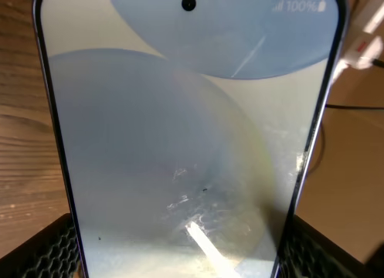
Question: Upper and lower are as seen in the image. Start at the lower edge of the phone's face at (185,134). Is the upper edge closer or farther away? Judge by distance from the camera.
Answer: closer

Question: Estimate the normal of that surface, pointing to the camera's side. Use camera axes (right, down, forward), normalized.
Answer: [0.01, 0.41, -0.91]

